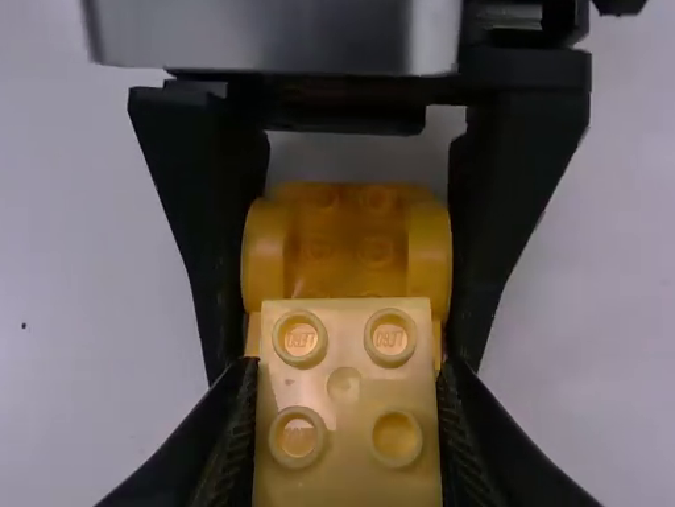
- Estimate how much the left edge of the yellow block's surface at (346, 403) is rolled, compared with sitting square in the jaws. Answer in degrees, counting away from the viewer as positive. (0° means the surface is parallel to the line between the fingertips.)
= -1
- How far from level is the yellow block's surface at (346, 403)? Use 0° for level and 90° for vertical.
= 6 degrees.
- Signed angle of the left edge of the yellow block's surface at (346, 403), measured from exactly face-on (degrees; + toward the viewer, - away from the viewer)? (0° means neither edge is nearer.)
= 0
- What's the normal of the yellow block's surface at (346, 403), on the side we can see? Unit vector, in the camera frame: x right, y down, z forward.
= [-0.02, -0.31, -0.95]
